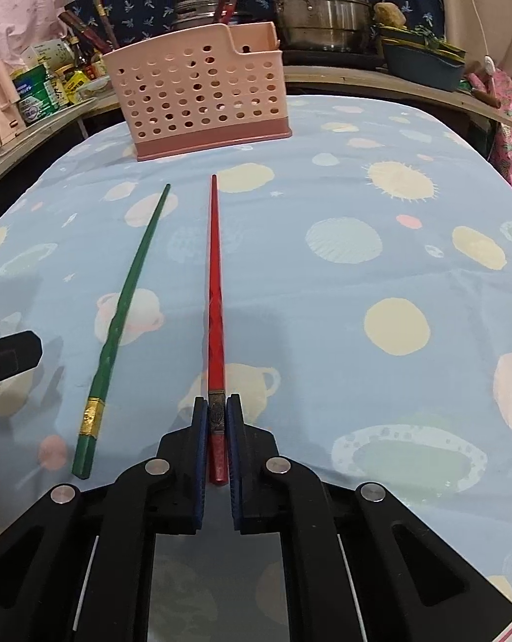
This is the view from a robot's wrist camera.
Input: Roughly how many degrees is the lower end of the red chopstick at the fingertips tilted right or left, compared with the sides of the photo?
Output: right by 1°
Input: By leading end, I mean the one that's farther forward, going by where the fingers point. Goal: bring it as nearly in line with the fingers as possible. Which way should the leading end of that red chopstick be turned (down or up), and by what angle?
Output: turn it down by 40°
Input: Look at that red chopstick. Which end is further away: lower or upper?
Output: upper
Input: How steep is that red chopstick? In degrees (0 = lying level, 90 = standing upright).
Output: 1°
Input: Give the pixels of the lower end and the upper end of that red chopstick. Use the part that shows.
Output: x=217, y=485 and x=214, y=175
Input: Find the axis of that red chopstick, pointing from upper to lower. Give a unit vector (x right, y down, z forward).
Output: [0.09, 0.79, -0.60]
